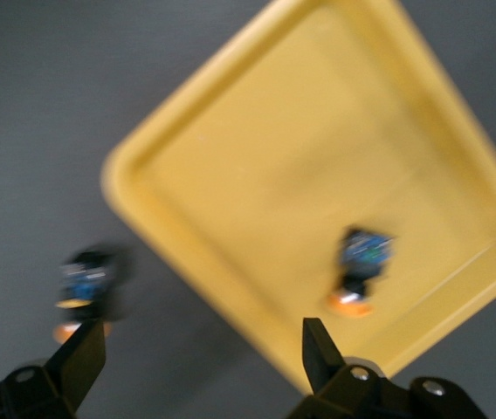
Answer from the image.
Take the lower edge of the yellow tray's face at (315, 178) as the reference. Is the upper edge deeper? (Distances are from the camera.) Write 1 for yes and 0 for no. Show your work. Normal (right, down, forward): x=0.15, y=0.24, z=-0.96
Result: 0
